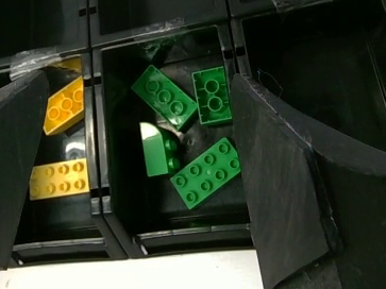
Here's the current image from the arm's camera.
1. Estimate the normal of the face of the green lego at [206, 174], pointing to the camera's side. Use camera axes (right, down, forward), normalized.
x=-0.20, y=-0.06, z=-0.98
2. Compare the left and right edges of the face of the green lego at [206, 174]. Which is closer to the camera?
Right.
